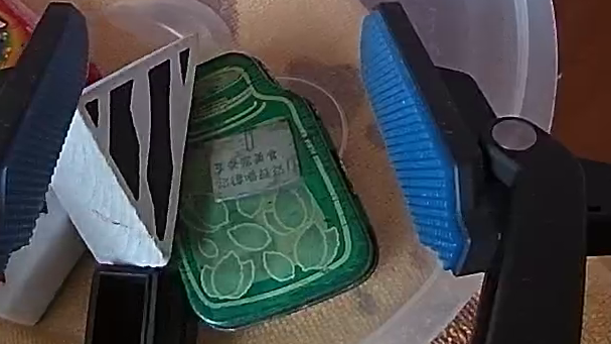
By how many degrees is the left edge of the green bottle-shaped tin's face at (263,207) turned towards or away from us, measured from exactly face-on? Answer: 12 degrees away from us
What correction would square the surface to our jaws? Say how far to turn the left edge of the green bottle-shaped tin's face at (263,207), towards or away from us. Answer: turn it 15 degrees towards us
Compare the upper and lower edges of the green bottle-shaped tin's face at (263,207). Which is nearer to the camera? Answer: the lower edge
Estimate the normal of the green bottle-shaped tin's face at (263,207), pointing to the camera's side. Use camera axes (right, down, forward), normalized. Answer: (-0.15, -0.25, -0.96)
